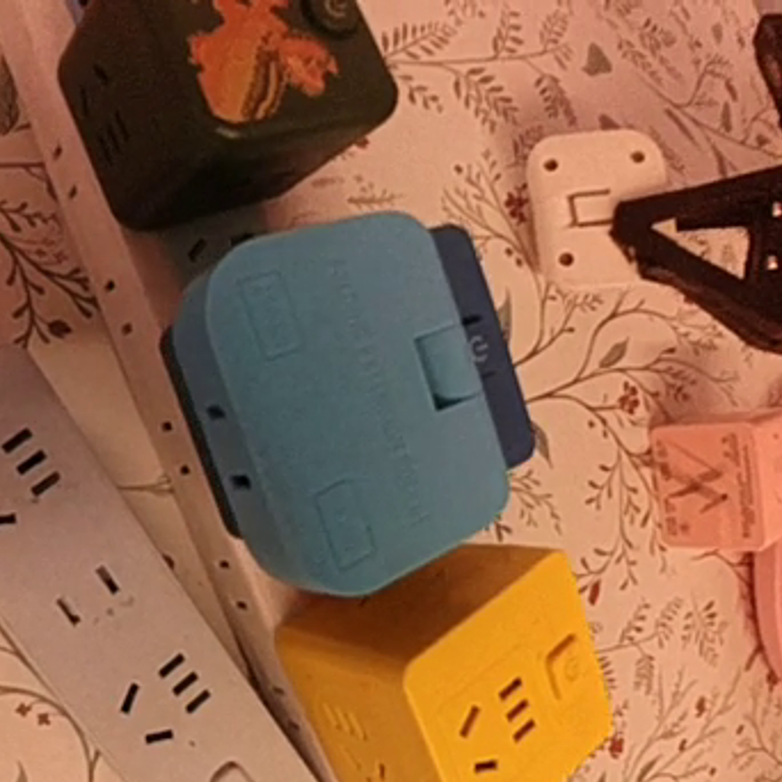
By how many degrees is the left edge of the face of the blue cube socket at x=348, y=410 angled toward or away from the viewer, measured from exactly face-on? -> toward the viewer by 32 degrees
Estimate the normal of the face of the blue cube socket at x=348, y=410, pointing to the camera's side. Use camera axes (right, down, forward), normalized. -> x=0.57, y=-0.14, z=-0.81
